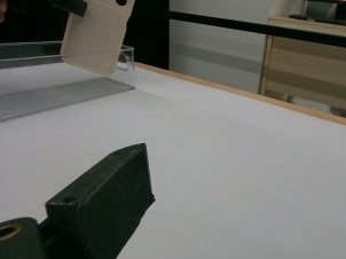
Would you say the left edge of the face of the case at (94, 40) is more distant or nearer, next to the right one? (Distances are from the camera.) more distant
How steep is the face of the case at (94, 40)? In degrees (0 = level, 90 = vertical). 74 degrees
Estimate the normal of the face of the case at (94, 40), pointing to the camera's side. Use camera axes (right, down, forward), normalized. (-0.09, 0.19, -0.98)
